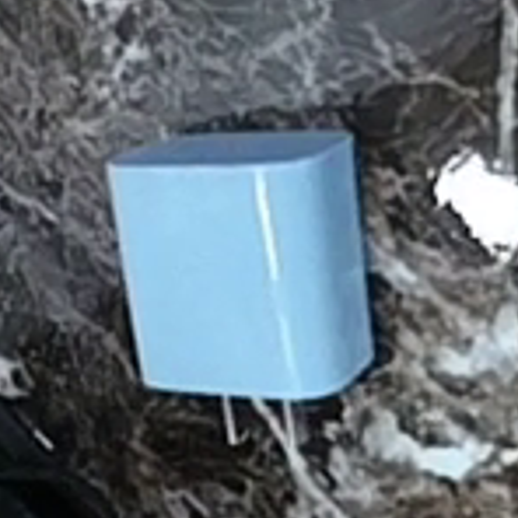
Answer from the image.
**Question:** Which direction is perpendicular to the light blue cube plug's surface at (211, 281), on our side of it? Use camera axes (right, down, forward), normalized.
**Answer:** [-0.47, 0.29, -0.84]

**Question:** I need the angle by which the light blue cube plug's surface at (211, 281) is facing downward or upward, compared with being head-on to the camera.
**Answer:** Down by 20°

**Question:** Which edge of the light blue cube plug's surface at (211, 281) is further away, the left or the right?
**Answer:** Left

